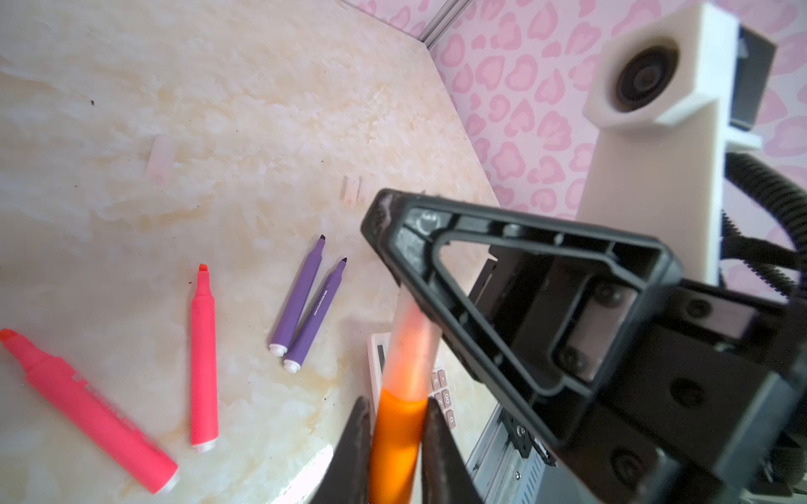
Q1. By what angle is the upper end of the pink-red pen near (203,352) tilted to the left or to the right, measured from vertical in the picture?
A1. Left by 1 degree.

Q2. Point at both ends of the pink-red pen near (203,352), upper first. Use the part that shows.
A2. (202,264) and (204,452)

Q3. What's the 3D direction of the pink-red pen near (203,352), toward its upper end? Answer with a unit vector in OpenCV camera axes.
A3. x=-0.22, y=-0.93, z=0.29

